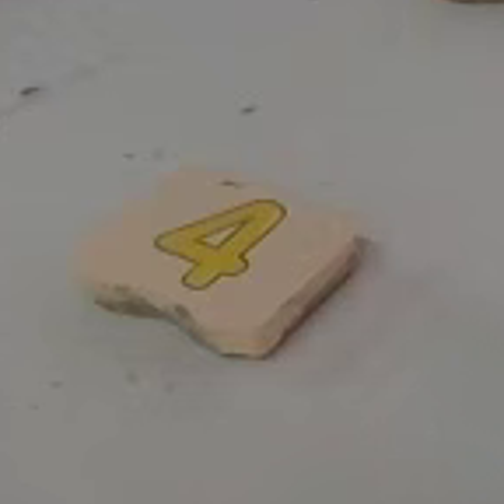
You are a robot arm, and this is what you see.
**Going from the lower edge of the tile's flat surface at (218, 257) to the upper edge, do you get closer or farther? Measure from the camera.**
Farther

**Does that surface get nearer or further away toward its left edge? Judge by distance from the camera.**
Further away

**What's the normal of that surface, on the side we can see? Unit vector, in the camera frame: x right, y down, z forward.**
x=-0.18, y=-0.76, z=-0.62

